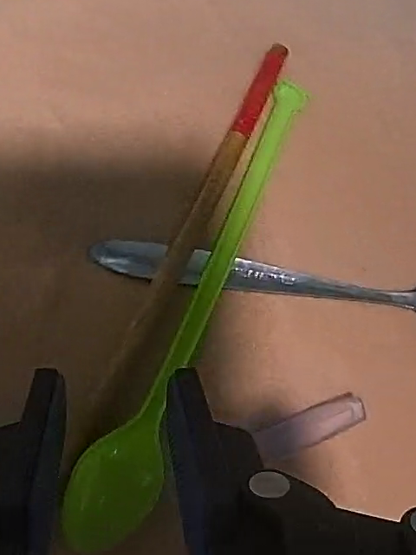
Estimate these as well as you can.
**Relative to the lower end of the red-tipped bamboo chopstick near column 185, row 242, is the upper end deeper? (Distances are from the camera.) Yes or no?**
Yes

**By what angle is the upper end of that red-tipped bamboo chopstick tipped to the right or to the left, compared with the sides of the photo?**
27 degrees right

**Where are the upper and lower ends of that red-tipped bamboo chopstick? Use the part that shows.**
column 281, row 44 and column 82, row 438

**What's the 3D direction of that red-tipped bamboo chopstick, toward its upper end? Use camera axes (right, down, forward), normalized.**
x=0.41, y=-0.85, z=0.33

